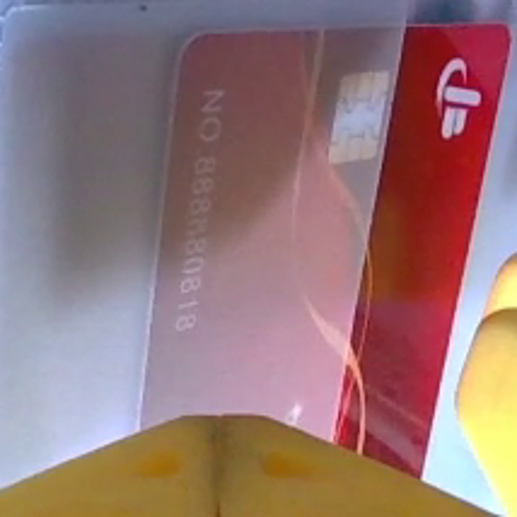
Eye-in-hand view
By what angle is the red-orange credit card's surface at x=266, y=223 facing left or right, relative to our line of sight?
Right by 45°.

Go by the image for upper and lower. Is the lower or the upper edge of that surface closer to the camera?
The upper edge.

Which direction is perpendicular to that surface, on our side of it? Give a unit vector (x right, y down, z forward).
x=0.66, y=0.36, z=-0.66

